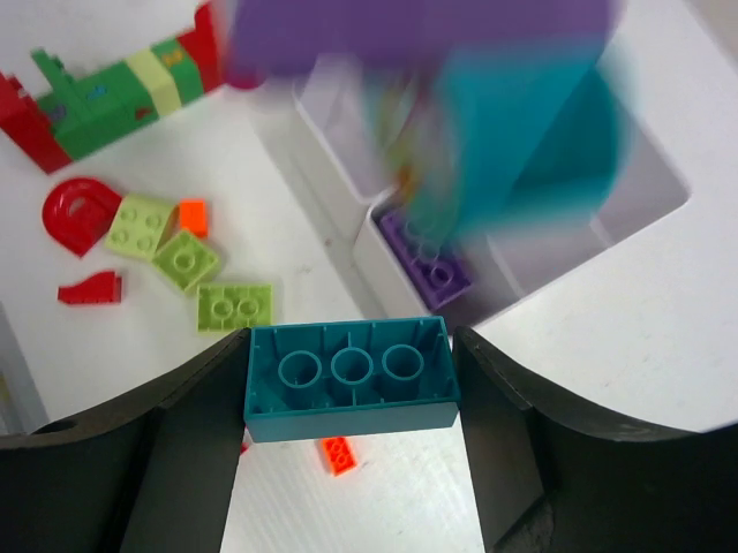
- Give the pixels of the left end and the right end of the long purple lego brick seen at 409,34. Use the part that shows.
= 221,47 and 613,21
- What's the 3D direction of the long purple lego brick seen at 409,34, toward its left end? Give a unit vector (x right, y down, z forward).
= [-0.96, 0.18, -0.22]
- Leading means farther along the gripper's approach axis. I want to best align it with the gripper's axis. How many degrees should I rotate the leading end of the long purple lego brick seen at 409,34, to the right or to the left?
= Turn it left by 74°.
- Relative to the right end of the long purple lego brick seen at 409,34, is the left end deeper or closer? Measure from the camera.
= Closer.
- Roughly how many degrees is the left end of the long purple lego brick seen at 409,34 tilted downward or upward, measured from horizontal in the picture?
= Down by 4°.
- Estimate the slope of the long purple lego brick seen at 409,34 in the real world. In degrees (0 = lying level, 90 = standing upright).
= 2°.
